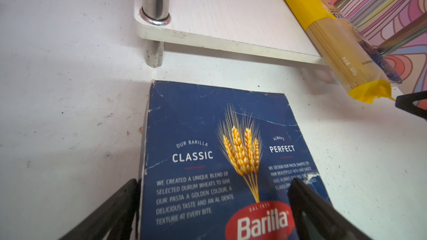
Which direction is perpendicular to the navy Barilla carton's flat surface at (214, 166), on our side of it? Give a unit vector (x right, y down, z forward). [0.32, -0.46, -0.82]
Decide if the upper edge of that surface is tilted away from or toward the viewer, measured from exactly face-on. away
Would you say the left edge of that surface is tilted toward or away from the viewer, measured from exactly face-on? toward
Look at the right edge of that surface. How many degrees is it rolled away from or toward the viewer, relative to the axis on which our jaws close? away by 18 deg
